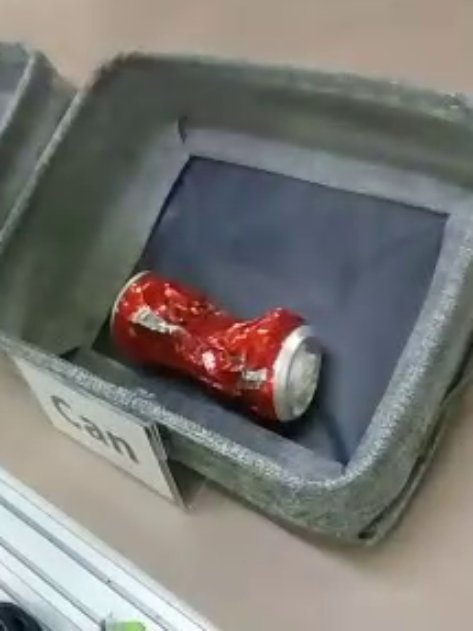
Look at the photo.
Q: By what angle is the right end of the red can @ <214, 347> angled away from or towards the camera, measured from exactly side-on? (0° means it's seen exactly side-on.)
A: towards by 31°
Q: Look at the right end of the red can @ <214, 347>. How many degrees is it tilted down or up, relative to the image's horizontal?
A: down by 21°
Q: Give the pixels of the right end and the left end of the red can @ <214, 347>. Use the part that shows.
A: <316, 389> and <111, 308>
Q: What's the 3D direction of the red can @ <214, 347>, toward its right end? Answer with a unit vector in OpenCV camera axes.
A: x=0.82, y=0.28, z=-0.50
